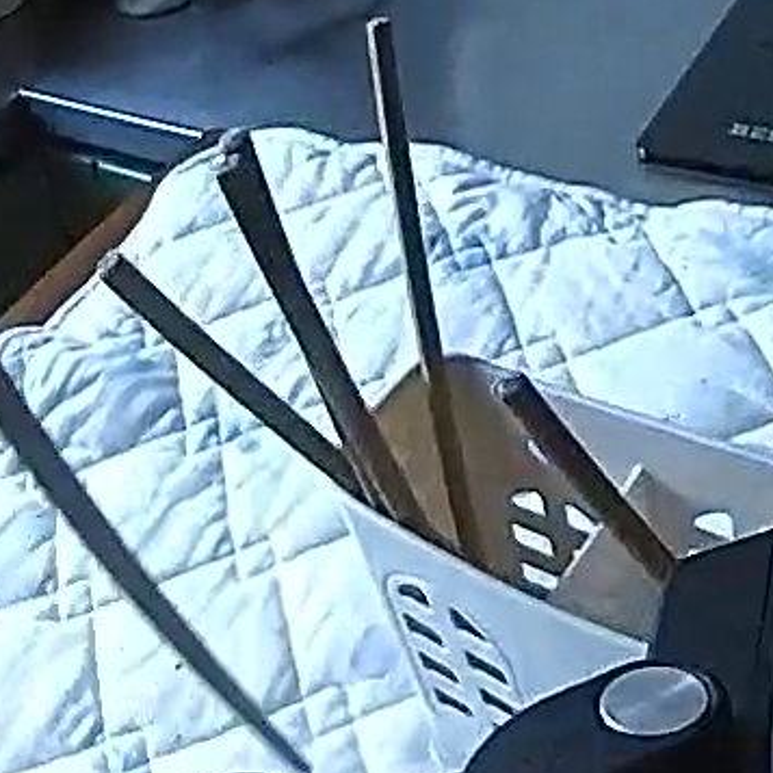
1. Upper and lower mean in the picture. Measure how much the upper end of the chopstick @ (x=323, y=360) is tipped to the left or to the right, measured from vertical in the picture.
26° to the left
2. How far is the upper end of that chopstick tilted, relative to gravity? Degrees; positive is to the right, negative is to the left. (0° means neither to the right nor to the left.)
-7
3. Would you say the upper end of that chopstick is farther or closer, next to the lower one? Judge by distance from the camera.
closer
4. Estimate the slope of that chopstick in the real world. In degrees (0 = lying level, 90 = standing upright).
82°
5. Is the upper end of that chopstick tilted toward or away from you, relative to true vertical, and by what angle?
2° away from me
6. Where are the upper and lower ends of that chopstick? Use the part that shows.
(x=221, y=136) and (x=438, y=578)
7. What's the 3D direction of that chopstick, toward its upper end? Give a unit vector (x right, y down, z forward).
[-0.33, -0.69, -0.65]
